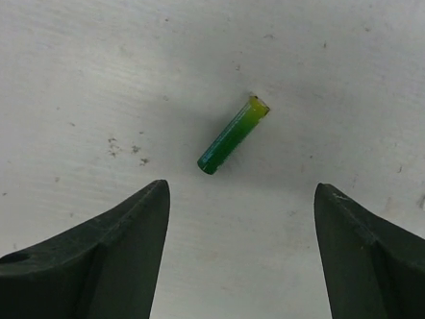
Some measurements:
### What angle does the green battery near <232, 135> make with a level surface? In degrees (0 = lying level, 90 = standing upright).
2 deg

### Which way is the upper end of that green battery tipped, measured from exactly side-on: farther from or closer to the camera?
closer

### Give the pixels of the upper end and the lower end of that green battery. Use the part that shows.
<262, 101> and <202, 170>

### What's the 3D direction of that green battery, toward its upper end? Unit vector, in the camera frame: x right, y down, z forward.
(0.61, -0.72, -0.33)

